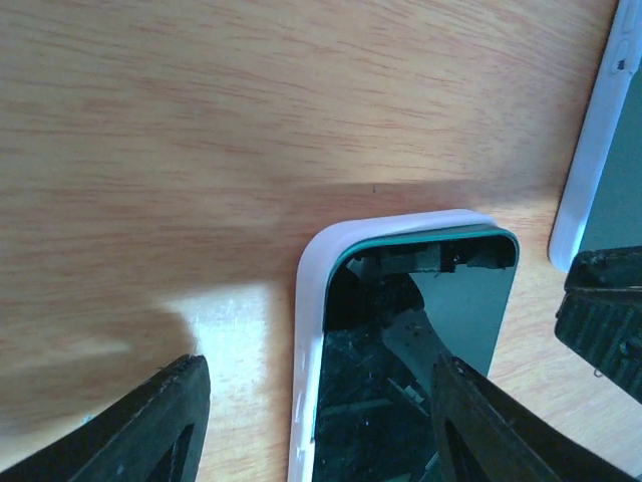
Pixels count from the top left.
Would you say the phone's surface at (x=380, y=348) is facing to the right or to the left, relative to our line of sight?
right
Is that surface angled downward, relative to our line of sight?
yes
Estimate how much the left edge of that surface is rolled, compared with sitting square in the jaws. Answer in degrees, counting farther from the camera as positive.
-29
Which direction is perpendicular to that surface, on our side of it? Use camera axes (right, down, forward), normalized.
x=0.48, y=0.29, z=-0.83
